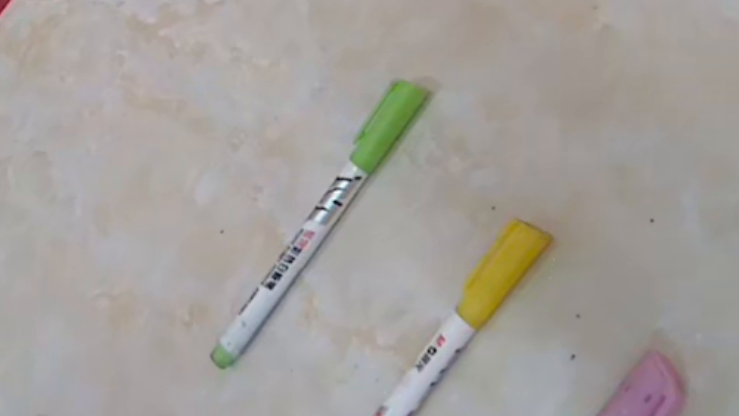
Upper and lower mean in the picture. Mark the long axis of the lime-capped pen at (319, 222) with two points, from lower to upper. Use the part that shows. (218, 366) and (417, 82)
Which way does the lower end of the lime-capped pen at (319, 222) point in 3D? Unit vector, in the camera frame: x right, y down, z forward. (-0.60, 0.79, 0.09)
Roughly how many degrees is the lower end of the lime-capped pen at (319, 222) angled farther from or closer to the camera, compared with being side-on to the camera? Farther from the camera by 8 degrees
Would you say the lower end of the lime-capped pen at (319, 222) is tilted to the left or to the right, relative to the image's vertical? To the left
